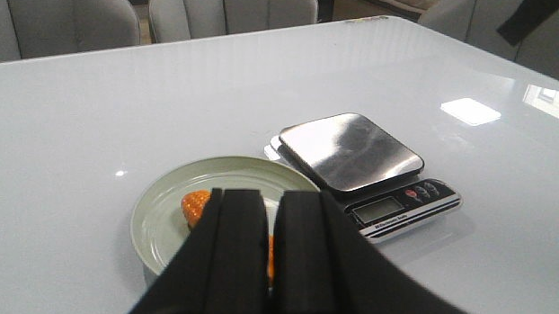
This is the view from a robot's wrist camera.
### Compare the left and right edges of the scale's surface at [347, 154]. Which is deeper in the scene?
right

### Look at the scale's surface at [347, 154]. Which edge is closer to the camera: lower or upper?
lower

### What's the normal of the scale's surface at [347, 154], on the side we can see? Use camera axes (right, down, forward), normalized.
x=0.08, y=-0.81, z=-0.57

